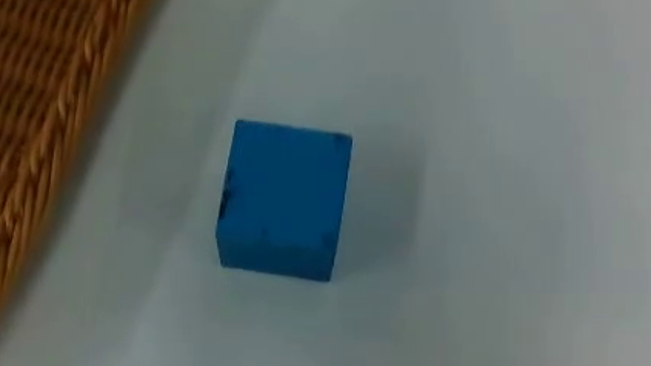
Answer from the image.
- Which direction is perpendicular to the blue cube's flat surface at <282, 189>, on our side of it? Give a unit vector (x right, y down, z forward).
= [0.06, -0.39, -0.92]
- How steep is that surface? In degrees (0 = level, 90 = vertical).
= 2°
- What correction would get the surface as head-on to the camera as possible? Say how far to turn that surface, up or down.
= Turn it down by 23°
